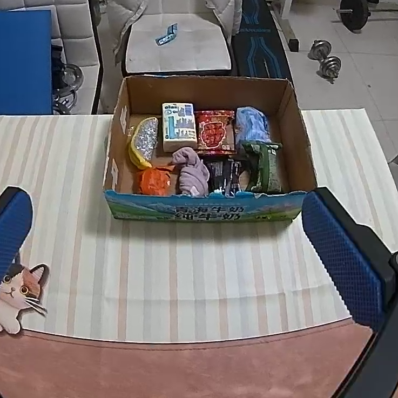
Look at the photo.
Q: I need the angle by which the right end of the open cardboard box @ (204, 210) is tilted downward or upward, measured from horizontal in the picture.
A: 0 degrees.
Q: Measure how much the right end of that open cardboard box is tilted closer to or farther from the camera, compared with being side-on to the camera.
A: Farther by 5 degrees.
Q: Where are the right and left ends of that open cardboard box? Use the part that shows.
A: (305, 206) and (103, 206)
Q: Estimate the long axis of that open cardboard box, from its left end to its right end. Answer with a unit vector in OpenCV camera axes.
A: [1.00, 0.01, 0.06]
